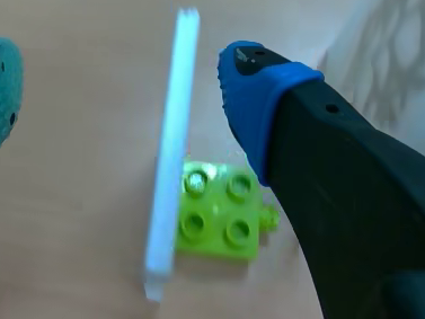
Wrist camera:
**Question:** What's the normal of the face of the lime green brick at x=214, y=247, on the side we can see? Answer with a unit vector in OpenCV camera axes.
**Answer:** [0.13, -0.19, -0.97]

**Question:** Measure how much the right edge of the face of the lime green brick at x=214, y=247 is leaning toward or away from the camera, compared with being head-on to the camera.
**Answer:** 7° away from the camera

